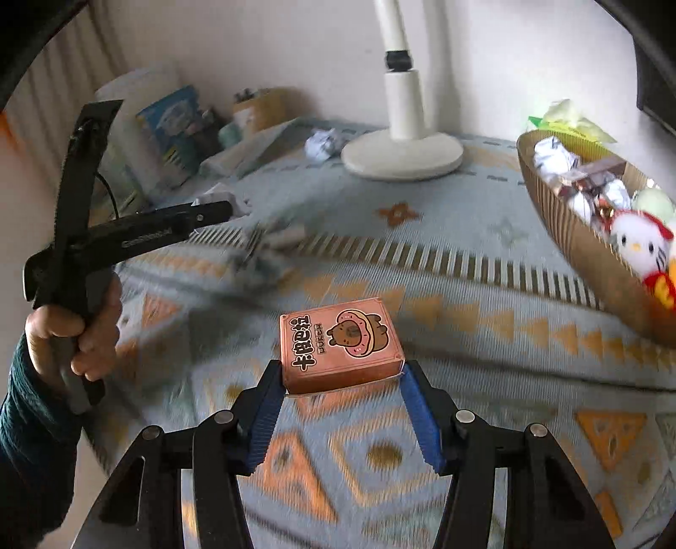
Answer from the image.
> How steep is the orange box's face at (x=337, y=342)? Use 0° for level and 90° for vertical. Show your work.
Normal (right, down, forward): x=-0.08, y=-0.74, z=-0.67
Up: x=-0.21, y=-0.66, z=-0.72
Result: 9 degrees
